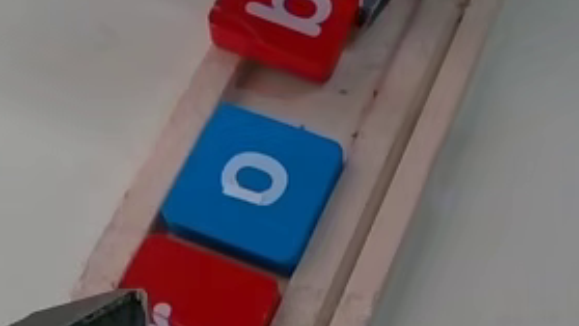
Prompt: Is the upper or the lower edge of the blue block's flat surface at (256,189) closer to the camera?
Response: Lower.

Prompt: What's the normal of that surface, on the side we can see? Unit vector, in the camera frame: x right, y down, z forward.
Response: x=-0.04, y=-0.50, z=-0.86

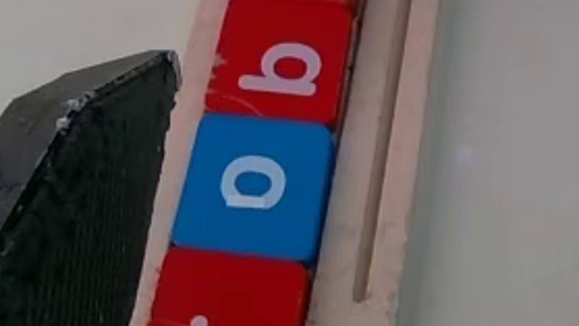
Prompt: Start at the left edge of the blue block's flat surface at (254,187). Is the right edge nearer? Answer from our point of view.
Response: Yep.

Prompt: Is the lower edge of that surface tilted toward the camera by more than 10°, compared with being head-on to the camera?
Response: Yep.

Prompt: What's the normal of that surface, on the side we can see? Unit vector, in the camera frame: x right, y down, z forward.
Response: x=-0.12, y=-0.33, z=-0.93

